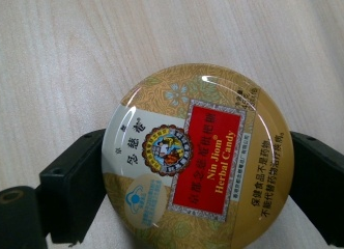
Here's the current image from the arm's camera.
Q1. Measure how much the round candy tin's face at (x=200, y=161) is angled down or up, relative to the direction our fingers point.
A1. 24° up

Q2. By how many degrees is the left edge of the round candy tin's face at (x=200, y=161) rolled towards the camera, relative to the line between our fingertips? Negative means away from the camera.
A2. 0

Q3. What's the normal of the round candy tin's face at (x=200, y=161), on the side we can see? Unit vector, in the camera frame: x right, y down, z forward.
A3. (0.01, -0.10, -1.00)

